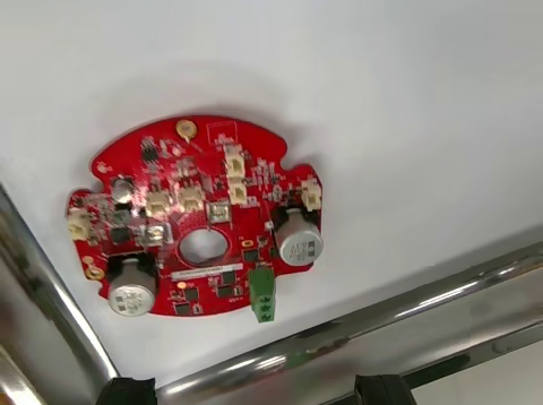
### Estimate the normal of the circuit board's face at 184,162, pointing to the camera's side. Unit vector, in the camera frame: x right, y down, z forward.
(0.18, 0.55, -0.81)

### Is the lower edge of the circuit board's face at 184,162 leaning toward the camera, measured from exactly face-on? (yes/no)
no

